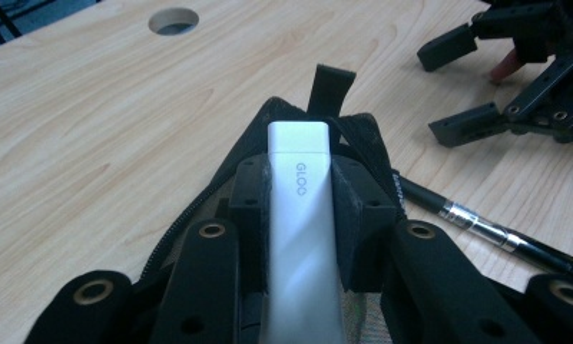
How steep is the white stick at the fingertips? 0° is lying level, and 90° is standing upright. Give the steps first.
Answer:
Ends: lower (303, 343); upper (301, 120)
Axis, upper to lower (right, down, forward): x=0.00, y=0.94, z=-0.34
Up: x=0.05, y=-0.54, z=-0.84
Result: 13°
